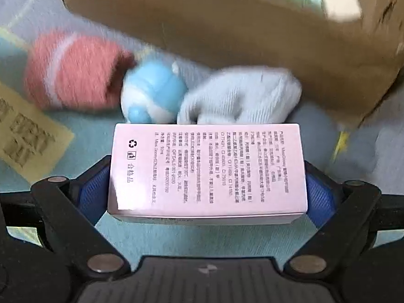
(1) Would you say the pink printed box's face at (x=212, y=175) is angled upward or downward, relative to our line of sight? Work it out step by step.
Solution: Normal (right, down, forward): x=0.00, y=-0.34, z=-0.94
Result: upward
